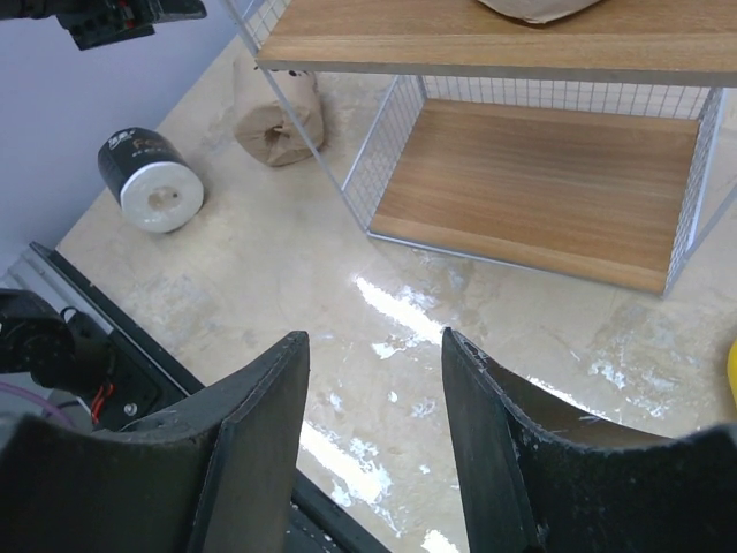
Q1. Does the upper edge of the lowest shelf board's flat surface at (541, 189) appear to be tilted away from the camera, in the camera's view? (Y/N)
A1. Y

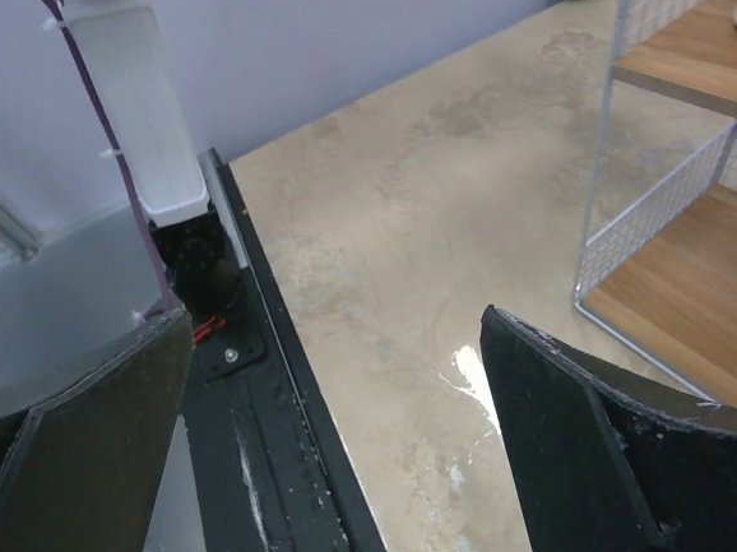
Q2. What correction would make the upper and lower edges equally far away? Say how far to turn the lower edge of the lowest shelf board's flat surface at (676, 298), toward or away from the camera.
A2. turn it away from the camera by 34°

